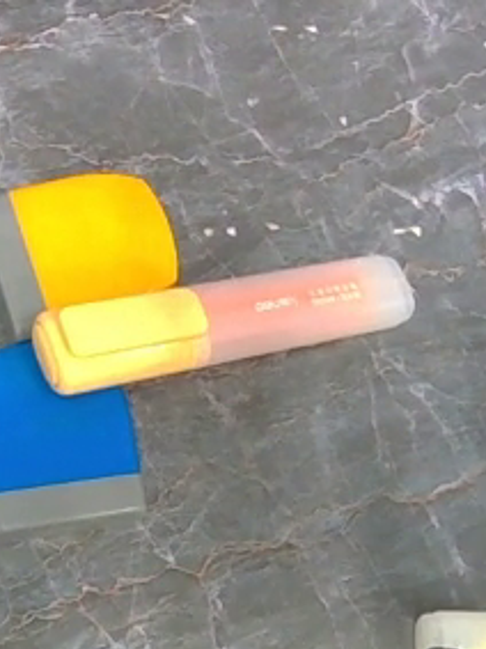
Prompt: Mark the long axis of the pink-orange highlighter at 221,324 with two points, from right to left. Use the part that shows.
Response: 412,284 and 37,362

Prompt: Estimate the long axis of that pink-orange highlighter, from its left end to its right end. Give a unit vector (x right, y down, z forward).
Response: x=0.82, y=-0.16, z=0.54

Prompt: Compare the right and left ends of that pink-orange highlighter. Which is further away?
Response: right

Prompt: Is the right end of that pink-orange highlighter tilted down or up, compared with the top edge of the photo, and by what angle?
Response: 12 degrees up

